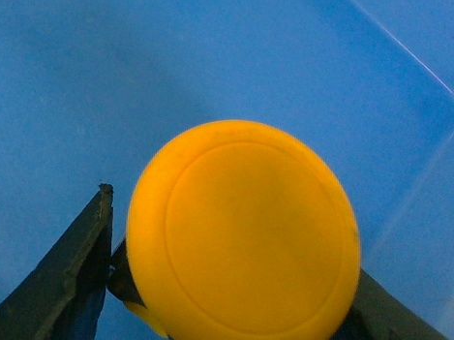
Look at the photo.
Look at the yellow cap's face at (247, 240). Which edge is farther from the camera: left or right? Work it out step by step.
Normal (right, down, forward): x=0.24, y=-0.21, z=-0.95
Result: Right
